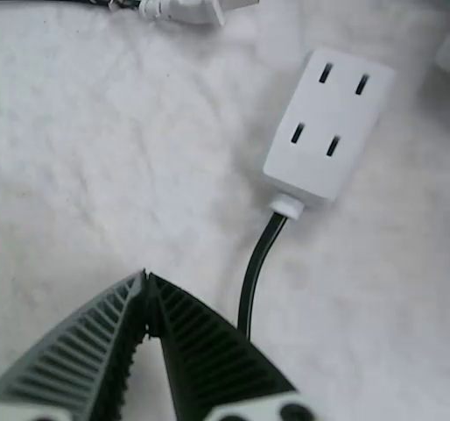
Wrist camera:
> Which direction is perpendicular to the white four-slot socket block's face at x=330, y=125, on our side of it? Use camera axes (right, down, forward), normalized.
[-0.13, -0.07, -0.99]
